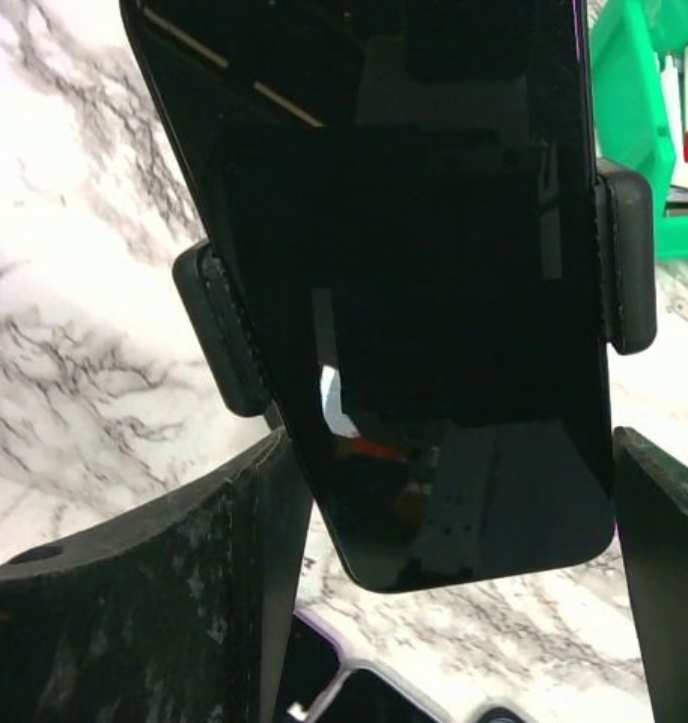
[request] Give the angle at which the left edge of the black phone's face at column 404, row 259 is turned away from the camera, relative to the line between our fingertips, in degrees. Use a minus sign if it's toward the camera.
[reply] -6
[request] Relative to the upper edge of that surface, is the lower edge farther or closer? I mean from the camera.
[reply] Farther.
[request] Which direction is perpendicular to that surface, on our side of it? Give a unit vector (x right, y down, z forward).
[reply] x=-0.10, y=0.49, z=-0.87
